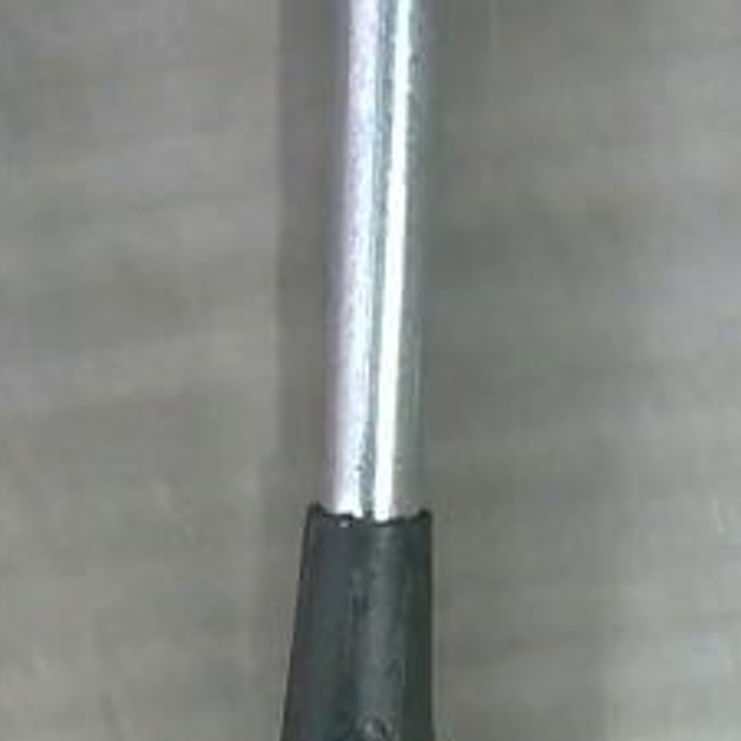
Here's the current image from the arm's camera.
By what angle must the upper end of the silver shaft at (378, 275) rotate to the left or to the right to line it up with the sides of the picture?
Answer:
turn it to the left by 3 degrees
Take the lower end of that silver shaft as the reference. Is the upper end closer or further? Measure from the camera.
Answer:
further
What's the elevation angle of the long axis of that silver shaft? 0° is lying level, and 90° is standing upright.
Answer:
10 degrees
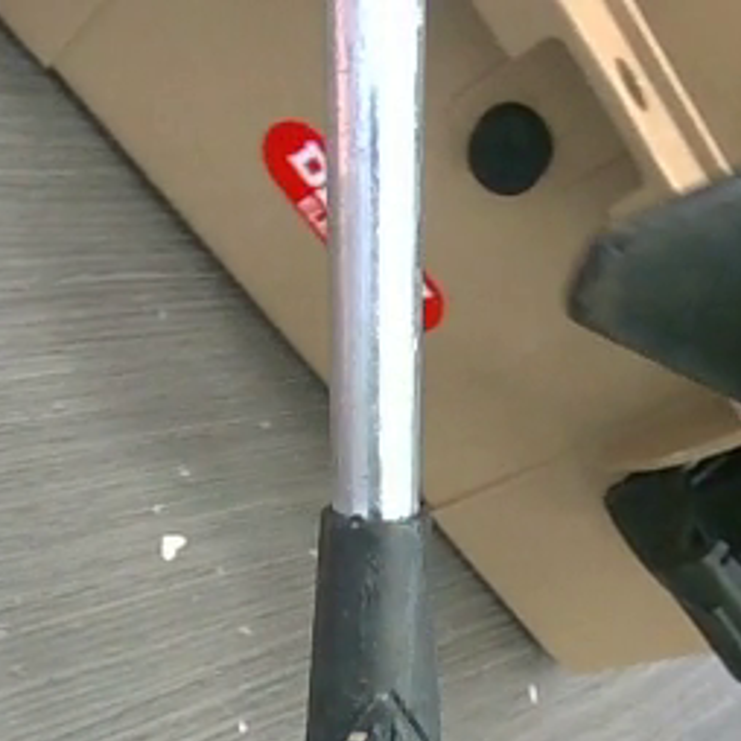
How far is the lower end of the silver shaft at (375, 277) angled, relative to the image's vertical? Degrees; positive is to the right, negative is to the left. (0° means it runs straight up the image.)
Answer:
-1
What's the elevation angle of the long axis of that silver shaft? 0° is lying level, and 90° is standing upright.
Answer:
27 degrees
